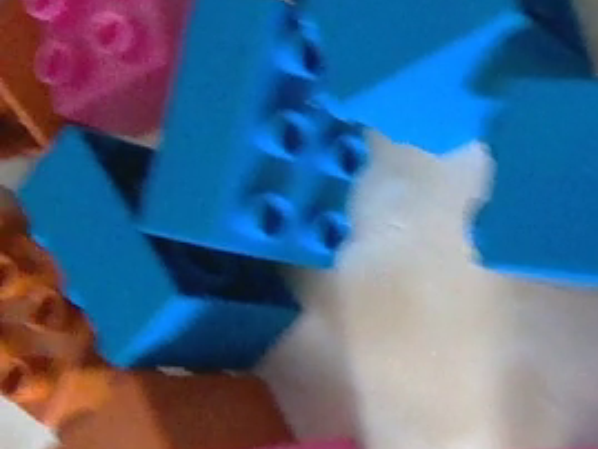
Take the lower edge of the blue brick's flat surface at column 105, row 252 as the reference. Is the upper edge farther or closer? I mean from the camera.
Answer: Farther
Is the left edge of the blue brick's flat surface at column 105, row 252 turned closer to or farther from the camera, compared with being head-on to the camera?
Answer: Farther
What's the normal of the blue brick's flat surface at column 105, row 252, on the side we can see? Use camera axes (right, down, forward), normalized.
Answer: x=-0.67, y=-0.17, z=-0.72
